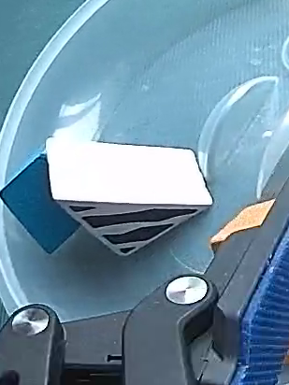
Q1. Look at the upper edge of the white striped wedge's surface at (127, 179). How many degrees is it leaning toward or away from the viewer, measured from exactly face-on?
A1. 44° away

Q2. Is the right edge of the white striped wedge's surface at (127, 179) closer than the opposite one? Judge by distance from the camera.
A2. No

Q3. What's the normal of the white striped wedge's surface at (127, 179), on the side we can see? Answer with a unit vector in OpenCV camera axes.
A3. [0.25, -0.67, -0.70]

